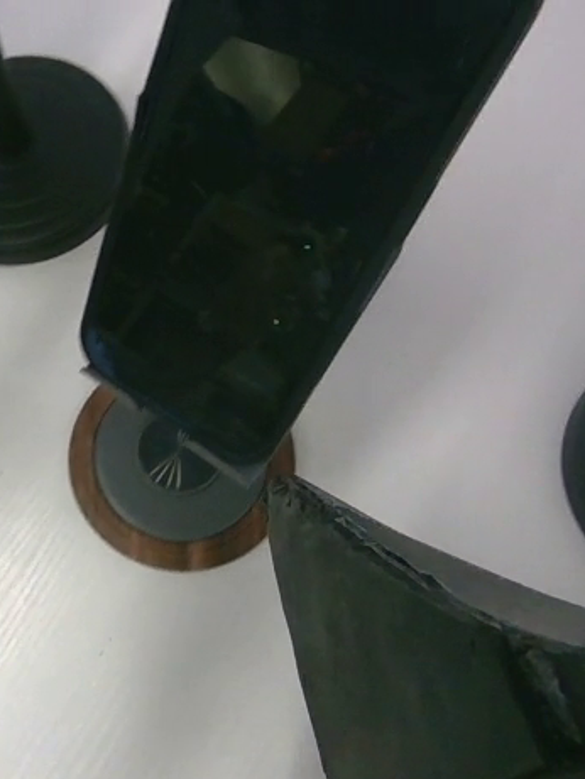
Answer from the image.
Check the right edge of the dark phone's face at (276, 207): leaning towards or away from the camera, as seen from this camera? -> Towards the camera
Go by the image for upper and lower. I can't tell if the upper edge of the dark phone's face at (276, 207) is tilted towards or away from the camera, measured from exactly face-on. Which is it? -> Towards the camera
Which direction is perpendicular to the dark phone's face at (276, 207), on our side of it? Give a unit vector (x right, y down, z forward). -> [-0.31, 0.46, -0.83]
